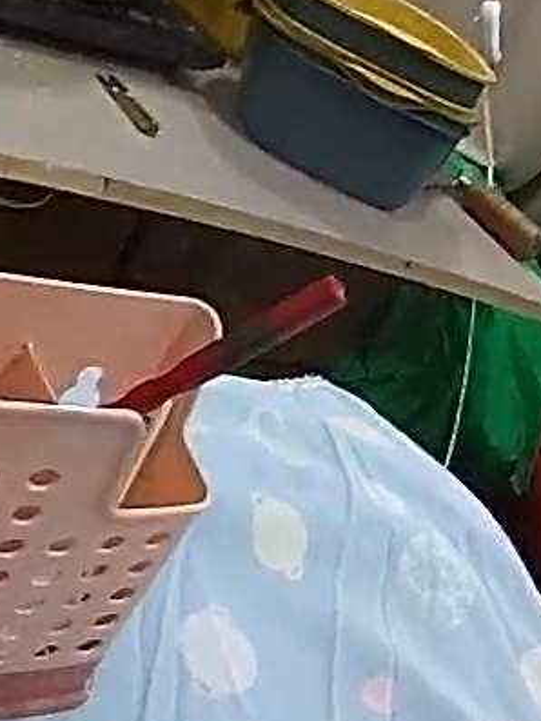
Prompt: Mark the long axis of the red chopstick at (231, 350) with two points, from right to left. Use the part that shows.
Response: (344, 286) and (116, 412)

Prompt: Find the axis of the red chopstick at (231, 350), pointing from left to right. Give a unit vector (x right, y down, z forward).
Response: (0.85, -0.43, -0.29)

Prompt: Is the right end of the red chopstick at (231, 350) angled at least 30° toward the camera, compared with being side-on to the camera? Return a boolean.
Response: False

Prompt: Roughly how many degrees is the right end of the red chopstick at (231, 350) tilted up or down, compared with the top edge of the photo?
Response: Up by 29°

